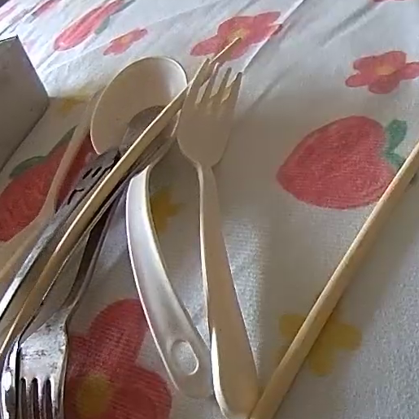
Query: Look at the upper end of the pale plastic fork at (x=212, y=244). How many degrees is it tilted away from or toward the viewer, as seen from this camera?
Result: 50 degrees away from the viewer.
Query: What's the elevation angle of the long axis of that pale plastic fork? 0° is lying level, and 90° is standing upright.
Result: 0 degrees.
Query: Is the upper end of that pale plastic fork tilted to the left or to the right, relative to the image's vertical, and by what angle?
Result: 7 degrees to the left.
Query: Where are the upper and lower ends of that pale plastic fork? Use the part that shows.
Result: (x=202, y=70) and (x=243, y=415)
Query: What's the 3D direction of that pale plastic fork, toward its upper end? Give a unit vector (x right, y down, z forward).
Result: [-0.08, -0.67, 0.73]
